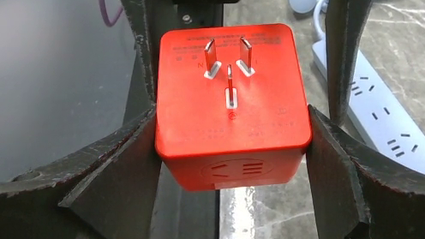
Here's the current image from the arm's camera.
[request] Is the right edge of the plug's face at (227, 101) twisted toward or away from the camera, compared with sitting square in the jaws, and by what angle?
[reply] 0°
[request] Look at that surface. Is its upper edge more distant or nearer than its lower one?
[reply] more distant
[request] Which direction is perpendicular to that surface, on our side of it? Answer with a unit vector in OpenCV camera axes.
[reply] [-0.09, -0.41, -0.91]
